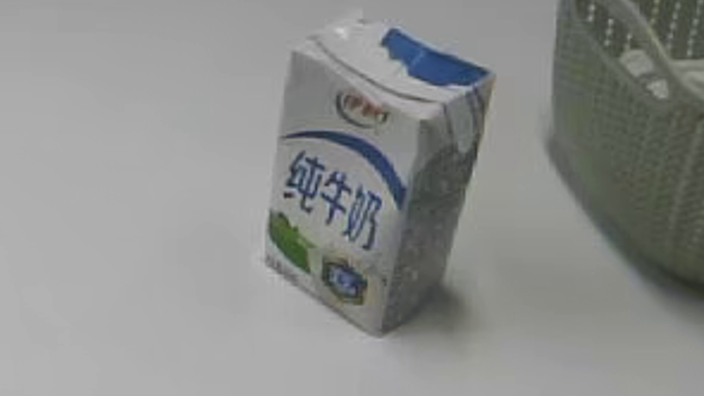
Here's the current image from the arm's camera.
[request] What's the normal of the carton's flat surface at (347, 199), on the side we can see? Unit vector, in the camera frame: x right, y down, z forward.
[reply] (-0.64, 0.39, -0.67)
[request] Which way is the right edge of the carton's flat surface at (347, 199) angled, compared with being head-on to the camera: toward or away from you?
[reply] toward
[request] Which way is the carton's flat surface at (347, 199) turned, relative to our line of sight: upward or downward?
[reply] down
